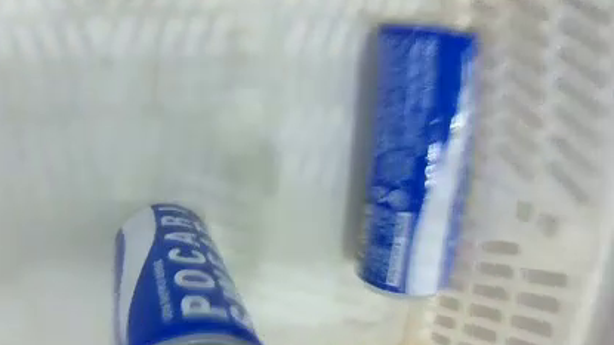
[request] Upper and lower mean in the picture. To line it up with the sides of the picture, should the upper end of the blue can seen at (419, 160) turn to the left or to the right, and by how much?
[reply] Turn it 7° left
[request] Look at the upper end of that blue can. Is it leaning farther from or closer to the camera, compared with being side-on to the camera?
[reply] Closer
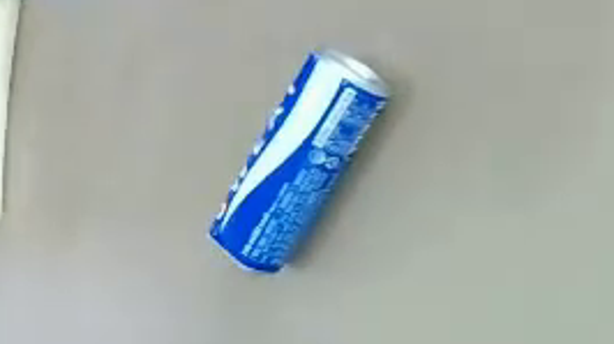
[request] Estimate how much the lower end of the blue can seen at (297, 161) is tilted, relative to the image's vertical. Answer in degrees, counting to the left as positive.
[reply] 29
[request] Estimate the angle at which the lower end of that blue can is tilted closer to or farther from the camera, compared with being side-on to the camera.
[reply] 17° farther
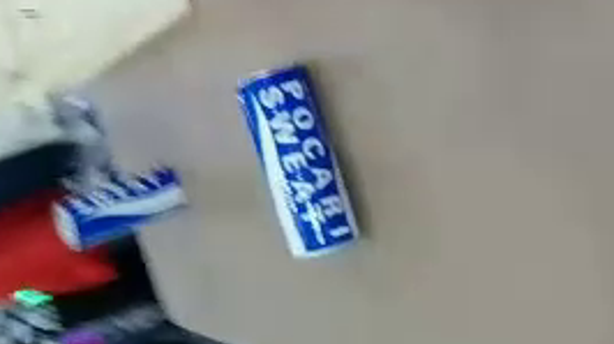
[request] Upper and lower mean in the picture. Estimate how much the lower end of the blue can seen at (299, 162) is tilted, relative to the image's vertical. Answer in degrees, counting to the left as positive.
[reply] -18
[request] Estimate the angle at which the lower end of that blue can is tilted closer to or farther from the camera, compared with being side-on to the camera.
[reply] 1° closer
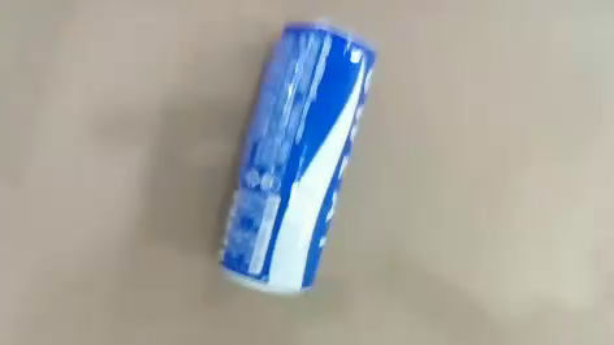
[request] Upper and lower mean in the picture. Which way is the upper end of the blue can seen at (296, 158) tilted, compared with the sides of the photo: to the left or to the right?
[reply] Right
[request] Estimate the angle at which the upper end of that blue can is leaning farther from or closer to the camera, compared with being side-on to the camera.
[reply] 4° farther
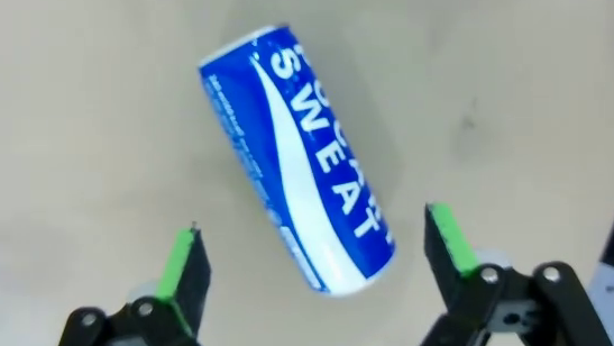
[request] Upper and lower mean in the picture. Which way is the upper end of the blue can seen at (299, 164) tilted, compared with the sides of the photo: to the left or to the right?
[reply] Left
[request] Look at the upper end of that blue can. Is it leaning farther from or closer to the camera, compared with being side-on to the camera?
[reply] Closer
